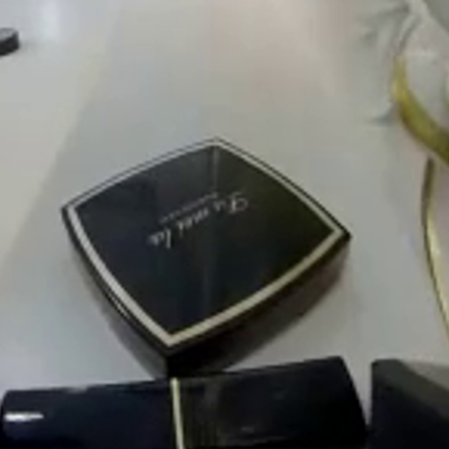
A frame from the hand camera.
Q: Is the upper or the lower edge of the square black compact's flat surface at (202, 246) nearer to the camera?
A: The lower edge.
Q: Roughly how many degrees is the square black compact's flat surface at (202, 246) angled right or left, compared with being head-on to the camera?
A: 0 degrees.
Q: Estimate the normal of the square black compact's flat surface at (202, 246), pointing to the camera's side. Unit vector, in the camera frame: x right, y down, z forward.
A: x=0.03, y=-0.68, z=-0.73
